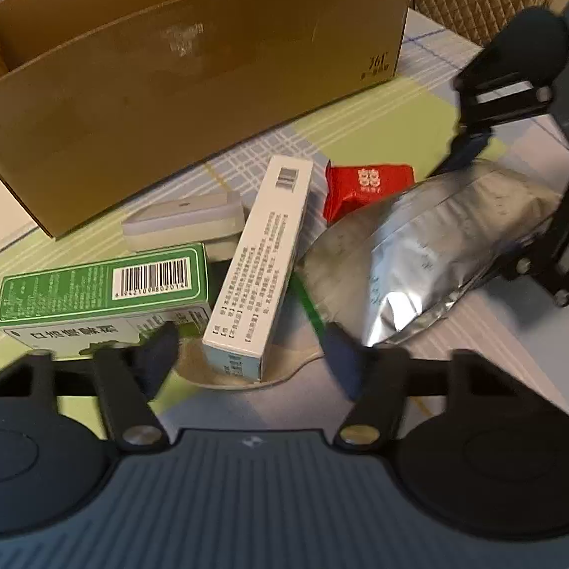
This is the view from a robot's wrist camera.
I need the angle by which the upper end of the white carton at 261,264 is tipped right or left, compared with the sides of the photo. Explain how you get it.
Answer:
Ends: upper 297,156; lower 224,372
Result: Right by 19°
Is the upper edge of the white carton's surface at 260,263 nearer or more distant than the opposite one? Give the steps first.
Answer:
Normal (right, down, forward): x=0.09, y=-0.53, z=-0.84
Result: More distant
